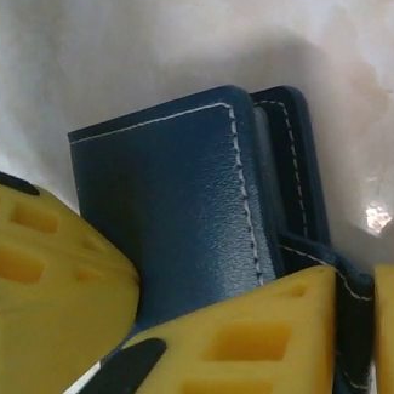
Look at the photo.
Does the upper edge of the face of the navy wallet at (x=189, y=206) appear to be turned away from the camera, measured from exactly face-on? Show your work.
Normal (right, down, forward): x=-0.76, y=0.22, z=-0.61
Result: no

